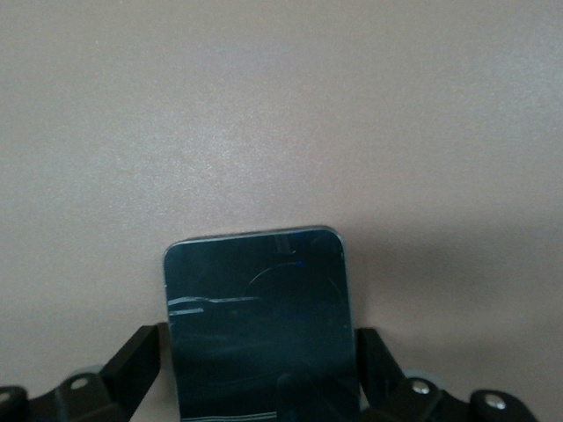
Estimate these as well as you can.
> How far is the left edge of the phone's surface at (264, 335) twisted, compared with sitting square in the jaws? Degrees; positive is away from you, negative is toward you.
4
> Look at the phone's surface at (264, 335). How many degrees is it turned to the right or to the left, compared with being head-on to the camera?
7 degrees left
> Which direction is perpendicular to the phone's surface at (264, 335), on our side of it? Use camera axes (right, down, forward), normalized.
(-0.07, -0.01, -1.00)
